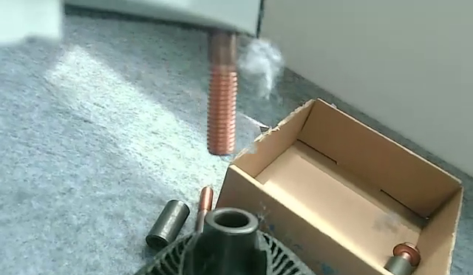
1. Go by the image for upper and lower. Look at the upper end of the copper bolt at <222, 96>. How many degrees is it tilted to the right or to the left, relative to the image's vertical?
2 deg right
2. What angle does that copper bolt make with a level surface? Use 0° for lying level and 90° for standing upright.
50 deg
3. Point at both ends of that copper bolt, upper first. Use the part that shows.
<224, 31> and <221, 155>
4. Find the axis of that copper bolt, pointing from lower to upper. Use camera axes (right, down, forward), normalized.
[0.03, -1.00, 0.03]
